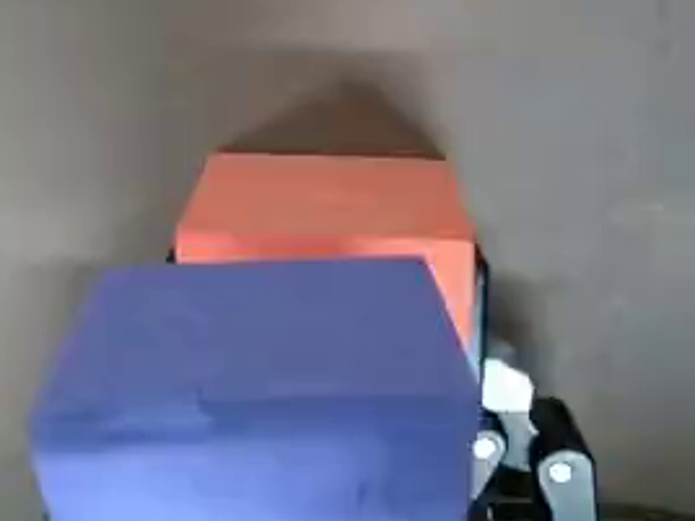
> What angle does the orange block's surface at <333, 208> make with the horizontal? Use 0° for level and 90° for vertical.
88°
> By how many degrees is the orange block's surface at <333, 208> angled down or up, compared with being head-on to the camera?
up by 68°
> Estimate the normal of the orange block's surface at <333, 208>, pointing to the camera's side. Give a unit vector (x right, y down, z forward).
[0.05, -0.91, -0.41]
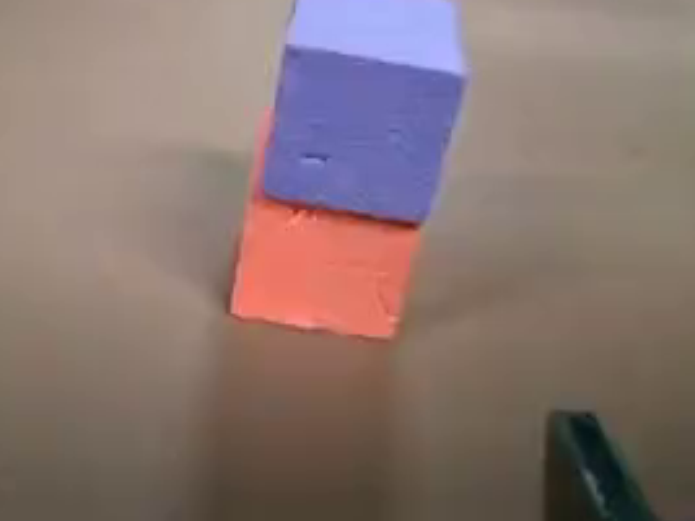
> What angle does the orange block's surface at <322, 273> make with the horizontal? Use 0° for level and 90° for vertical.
90°
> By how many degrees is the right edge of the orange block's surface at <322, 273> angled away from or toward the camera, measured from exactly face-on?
toward the camera by 4°
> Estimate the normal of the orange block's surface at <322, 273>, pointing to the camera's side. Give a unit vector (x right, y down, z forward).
[-0.03, 0.64, -0.77]
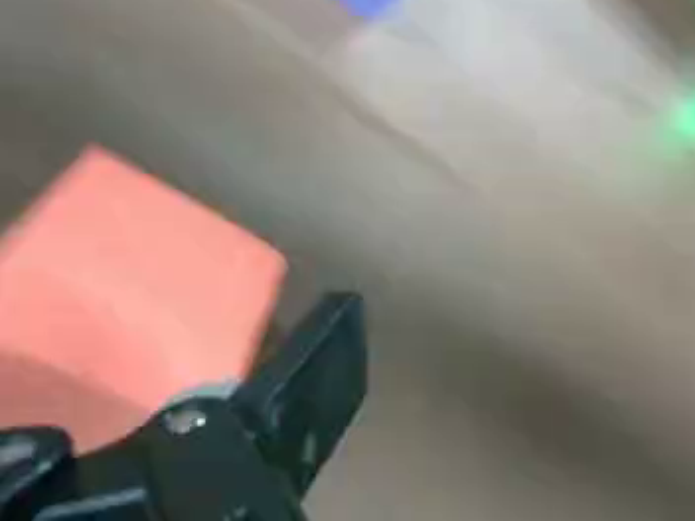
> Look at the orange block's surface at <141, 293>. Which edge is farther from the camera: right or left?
the right edge
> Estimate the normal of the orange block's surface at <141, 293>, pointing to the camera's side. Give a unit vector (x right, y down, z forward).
[0.57, -0.43, -0.70]
